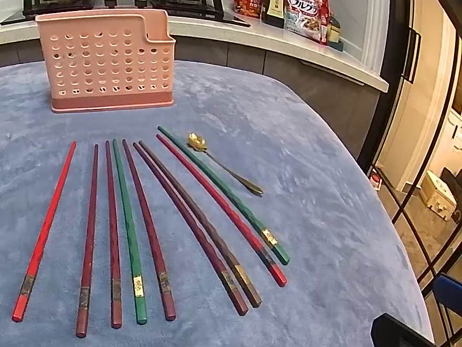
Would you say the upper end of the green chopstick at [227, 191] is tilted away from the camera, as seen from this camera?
Yes.
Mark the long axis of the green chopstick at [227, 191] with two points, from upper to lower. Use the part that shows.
[158, 126] and [288, 263]
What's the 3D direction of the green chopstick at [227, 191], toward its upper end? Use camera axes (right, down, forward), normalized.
(-0.62, -0.58, 0.53)
